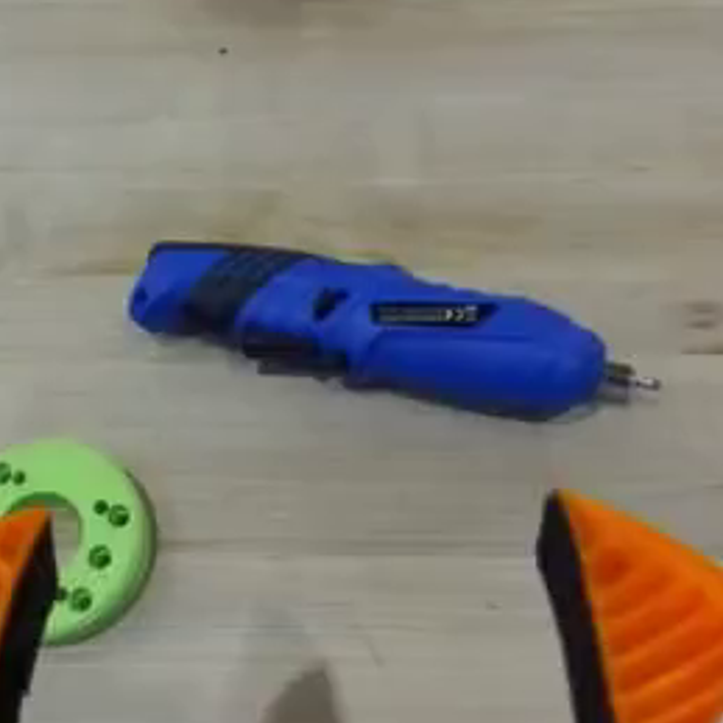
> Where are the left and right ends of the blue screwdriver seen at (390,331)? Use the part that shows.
(135,274) and (656,390)
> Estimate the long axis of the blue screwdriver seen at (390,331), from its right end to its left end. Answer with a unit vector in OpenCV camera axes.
[-0.96, -0.23, 0.18]
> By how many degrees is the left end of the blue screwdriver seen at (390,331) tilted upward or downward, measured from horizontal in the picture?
Up by 13 deg.
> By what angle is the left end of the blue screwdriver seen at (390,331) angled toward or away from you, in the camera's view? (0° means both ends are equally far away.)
Away by 10 deg.
